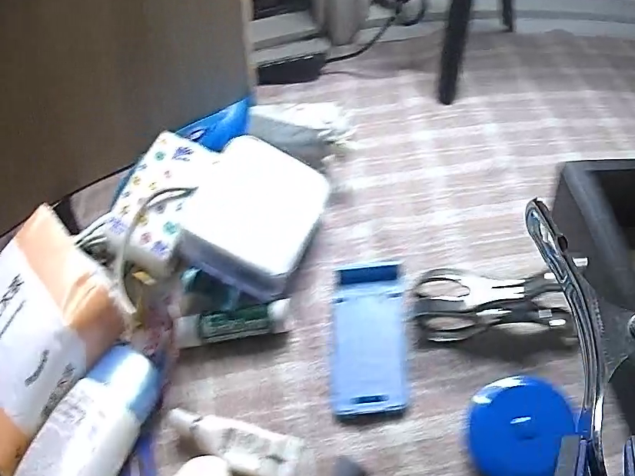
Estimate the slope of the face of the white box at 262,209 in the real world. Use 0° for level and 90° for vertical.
29 degrees

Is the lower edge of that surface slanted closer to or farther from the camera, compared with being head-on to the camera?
closer to the camera

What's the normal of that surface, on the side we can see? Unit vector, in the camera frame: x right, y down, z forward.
(0.25, -0.51, -0.83)

